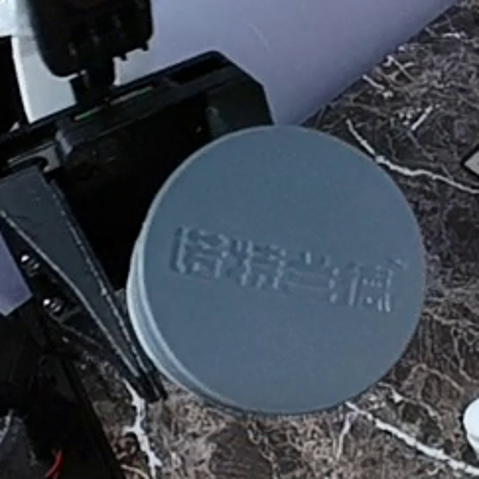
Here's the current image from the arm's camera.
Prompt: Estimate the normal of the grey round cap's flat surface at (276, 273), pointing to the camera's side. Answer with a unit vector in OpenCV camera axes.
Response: [0.18, -0.17, -0.97]

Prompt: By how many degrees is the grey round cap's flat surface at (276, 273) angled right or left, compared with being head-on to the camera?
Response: 13° right

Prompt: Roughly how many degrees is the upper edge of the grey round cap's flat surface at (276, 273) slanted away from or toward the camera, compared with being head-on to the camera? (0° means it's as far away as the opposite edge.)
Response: 7° away from the camera

